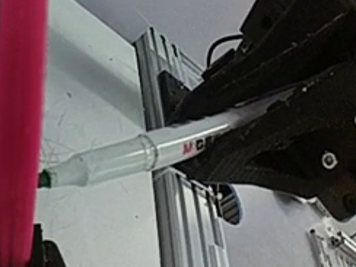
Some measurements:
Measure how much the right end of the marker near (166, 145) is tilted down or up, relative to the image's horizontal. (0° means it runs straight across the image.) 19 degrees up.
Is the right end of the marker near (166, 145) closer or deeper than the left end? Deeper.
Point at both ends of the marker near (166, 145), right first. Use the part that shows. (289, 97) and (39, 184)
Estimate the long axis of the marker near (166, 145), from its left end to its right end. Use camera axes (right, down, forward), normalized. x=0.74, y=-0.24, z=0.63
